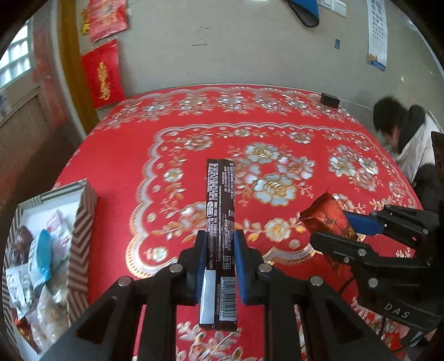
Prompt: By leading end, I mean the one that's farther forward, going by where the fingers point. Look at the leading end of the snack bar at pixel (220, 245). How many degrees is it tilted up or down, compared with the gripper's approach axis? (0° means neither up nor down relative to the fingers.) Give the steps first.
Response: Ends: upper (221, 159); lower (218, 331)
Axis, lower to upper (right, down, forward): x=0.01, y=-0.83, z=0.56
Fingers: x=-0.03, y=-0.20, z=0.98
Result: 44 degrees up

